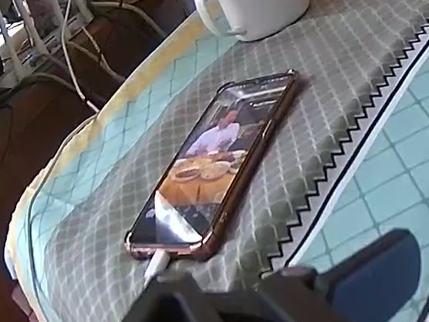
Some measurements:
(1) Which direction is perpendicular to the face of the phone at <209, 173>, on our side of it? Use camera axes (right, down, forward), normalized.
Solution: (-0.49, -0.74, -0.46)
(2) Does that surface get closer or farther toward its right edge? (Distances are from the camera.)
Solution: closer
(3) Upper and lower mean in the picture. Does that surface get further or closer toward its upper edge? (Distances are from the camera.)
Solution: further
